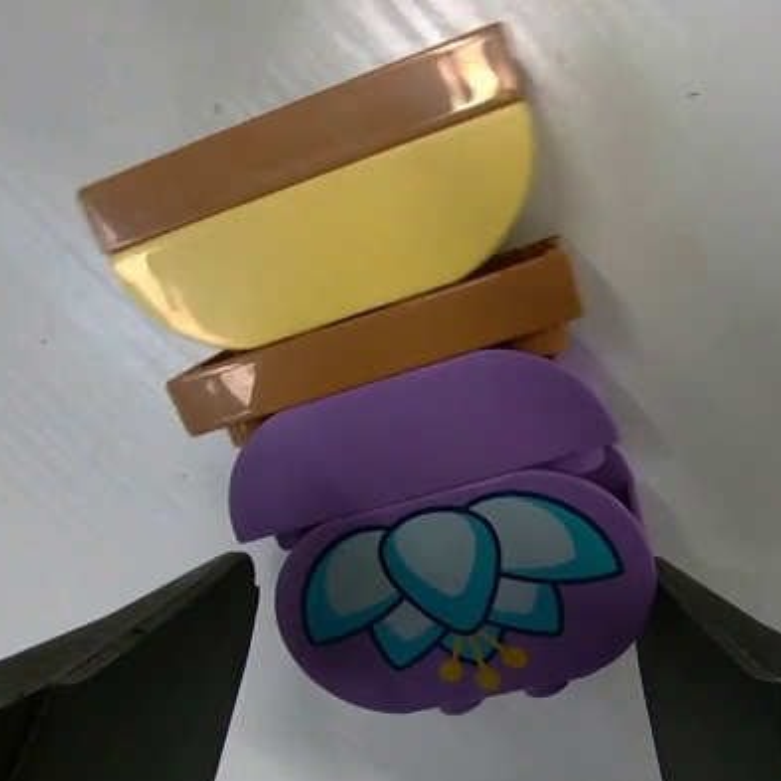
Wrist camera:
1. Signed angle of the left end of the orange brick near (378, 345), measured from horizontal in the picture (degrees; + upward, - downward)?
-19
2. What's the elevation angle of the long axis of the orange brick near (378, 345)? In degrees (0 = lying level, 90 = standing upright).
2 degrees
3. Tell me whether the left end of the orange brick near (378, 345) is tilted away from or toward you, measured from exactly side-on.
away
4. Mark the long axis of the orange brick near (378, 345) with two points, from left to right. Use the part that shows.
(177, 413) and (574, 279)
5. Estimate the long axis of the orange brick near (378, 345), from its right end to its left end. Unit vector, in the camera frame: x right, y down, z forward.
x=-0.92, y=0.30, z=0.24
